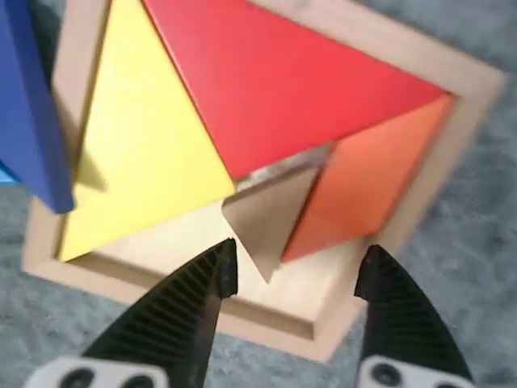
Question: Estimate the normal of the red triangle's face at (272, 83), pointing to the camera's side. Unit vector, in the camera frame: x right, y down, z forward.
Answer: (-0.03, 0.46, -0.89)

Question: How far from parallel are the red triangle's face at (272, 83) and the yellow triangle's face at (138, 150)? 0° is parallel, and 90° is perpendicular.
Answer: 2 degrees

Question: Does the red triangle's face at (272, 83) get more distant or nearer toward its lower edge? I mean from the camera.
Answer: More distant

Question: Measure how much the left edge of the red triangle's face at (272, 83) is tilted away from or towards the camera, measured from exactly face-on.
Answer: 0 degrees

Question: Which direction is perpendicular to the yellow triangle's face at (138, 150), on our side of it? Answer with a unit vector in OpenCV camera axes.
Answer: (-0.04, 0.43, -0.90)

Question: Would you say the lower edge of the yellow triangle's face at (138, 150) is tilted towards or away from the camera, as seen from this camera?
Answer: Away from the camera

